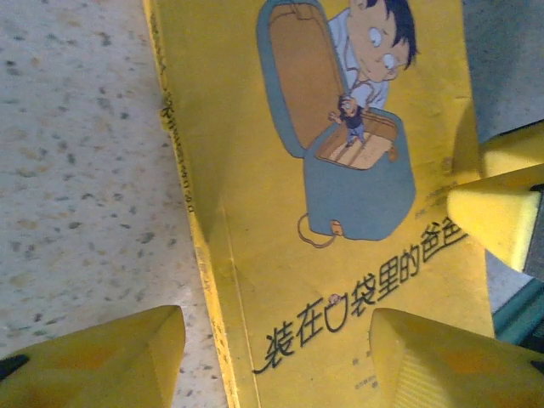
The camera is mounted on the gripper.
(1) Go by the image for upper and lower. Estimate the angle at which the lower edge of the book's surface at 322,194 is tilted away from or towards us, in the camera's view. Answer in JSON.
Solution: {"direction": "away", "degrees": 4}
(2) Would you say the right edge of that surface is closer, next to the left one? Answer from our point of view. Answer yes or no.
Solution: No.
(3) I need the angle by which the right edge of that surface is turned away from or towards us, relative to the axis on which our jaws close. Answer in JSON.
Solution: {"direction": "away", "degrees": 31}
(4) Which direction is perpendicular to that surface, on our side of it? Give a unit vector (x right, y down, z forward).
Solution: (0.49, 0.08, -0.87)
